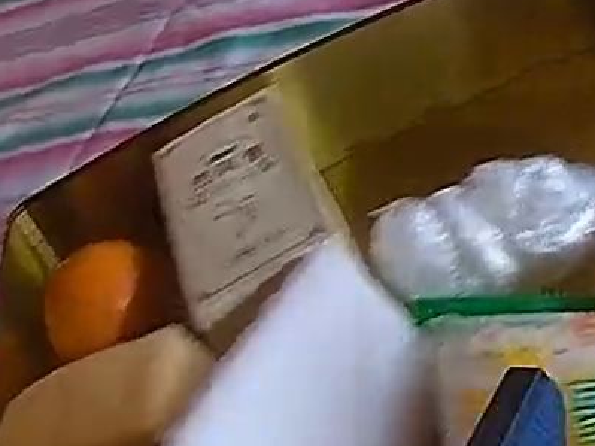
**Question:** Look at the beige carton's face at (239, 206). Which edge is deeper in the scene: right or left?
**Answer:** the left edge

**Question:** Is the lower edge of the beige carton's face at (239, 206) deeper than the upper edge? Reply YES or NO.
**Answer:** NO

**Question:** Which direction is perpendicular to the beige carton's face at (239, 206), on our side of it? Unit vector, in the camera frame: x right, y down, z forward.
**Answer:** x=-0.41, y=-0.69, z=-0.60

